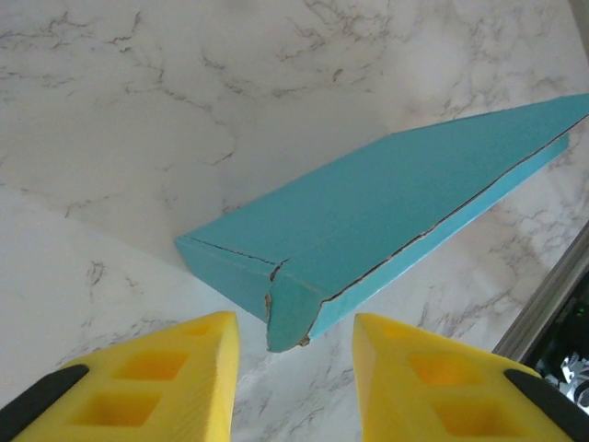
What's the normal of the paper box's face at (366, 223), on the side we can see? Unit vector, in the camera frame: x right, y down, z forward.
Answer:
(-0.34, -0.90, -0.28)
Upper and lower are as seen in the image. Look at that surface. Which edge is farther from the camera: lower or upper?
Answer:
the upper edge
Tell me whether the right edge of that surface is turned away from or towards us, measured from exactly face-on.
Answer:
towards us
